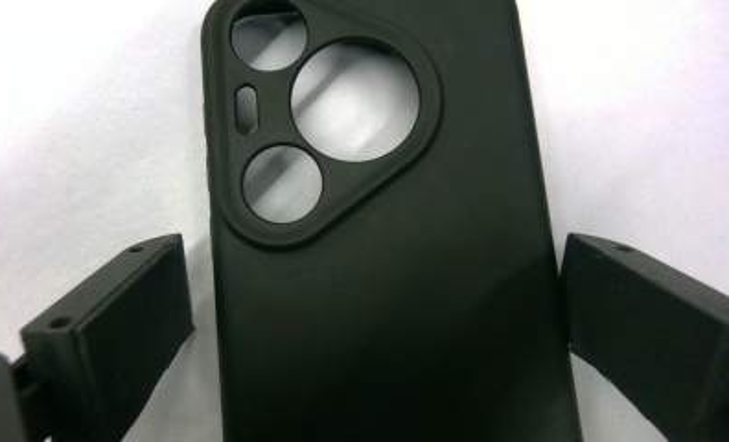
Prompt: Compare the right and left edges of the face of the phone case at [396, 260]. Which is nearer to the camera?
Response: Left

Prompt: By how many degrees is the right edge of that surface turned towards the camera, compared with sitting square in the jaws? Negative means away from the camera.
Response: 0

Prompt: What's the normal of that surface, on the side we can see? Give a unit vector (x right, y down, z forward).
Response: (0.07, -0.09, -0.99)

